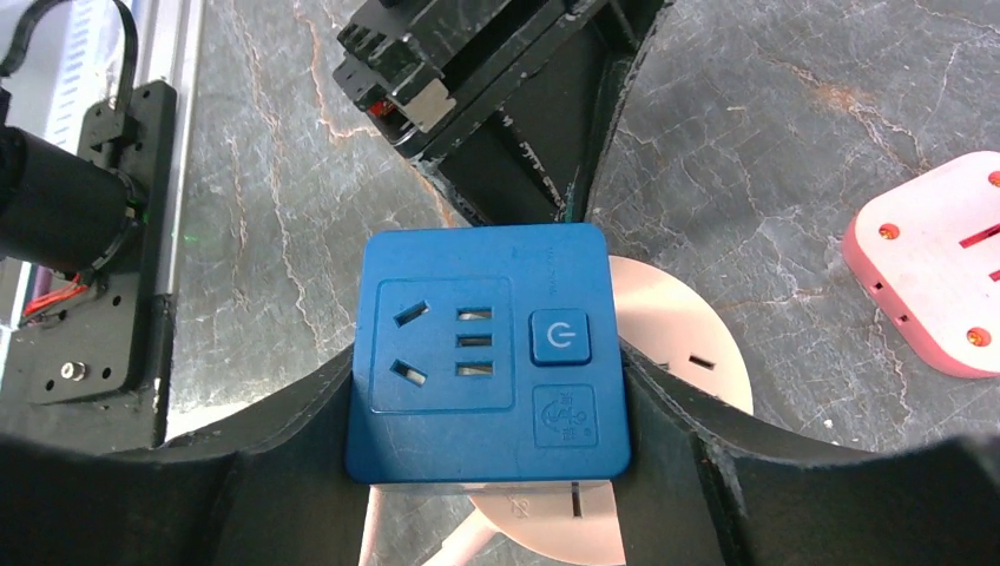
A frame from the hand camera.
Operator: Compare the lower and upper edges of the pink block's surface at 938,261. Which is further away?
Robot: upper
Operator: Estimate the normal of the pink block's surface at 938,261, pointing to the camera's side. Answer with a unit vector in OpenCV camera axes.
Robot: [-0.31, -0.29, -0.91]
